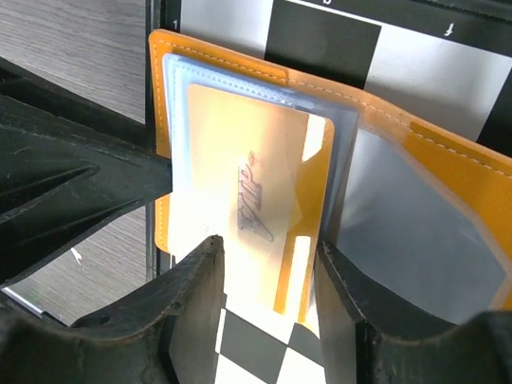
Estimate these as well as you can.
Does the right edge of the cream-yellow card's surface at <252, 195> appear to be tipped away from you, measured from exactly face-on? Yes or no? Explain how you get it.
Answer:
Normal (right, down, forward): [-0.54, 0.39, -0.75]
Result: no
